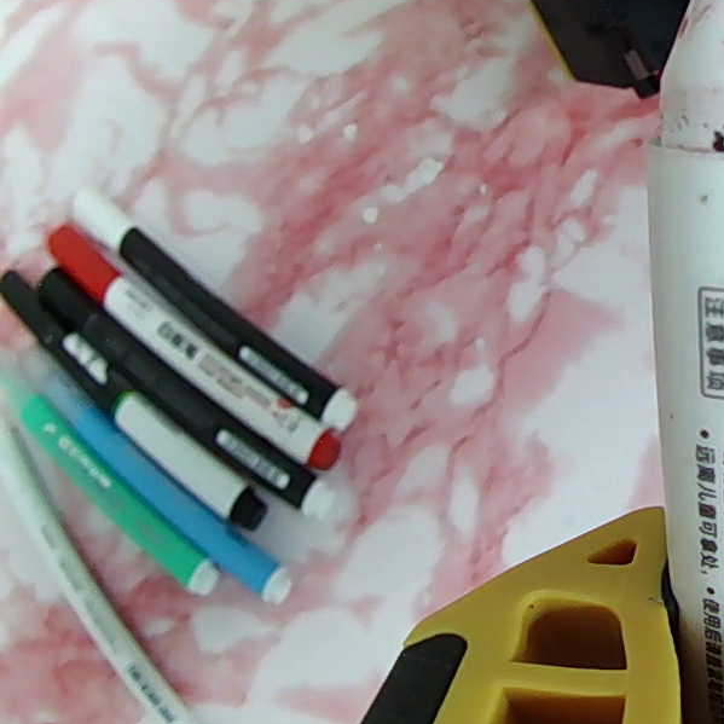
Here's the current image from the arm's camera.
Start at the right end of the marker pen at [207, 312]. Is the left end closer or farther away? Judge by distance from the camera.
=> Farther away.
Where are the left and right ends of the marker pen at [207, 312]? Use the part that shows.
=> [77, 192] and [351, 422]
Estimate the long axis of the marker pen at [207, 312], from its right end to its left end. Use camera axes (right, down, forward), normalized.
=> (-0.82, -0.52, 0.24)
